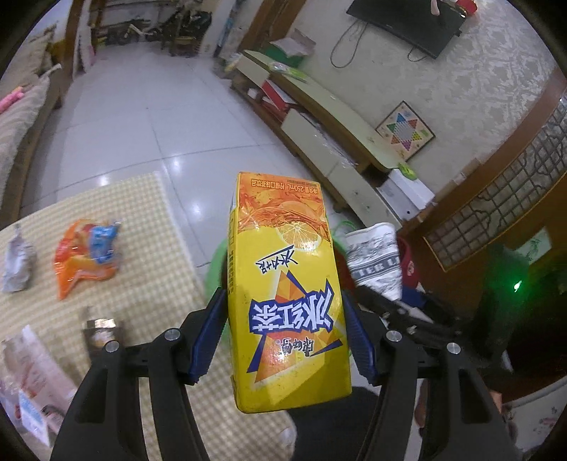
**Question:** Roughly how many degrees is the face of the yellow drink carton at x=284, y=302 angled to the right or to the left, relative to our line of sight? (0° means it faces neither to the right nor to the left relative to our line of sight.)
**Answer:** to the right by 15°

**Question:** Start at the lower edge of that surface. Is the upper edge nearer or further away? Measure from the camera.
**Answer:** further away

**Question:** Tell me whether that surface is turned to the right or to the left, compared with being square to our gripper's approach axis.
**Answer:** to the right

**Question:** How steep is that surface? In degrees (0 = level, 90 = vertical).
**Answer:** 13°

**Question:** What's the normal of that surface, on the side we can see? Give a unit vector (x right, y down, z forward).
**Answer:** [0.25, -0.46, -0.85]

